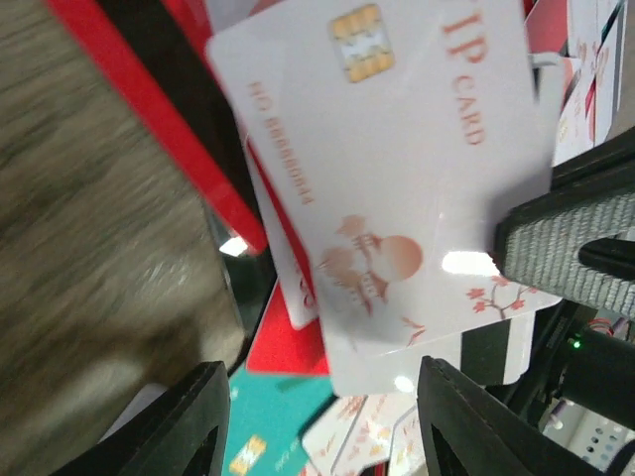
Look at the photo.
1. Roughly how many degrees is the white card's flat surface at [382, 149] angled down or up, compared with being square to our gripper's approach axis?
5 degrees down
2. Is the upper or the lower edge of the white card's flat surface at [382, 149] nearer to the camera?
the upper edge
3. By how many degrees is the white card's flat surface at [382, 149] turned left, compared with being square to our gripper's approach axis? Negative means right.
1
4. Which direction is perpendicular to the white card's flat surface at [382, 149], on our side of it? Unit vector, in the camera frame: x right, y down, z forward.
x=-0.03, y=0.49, z=-0.87
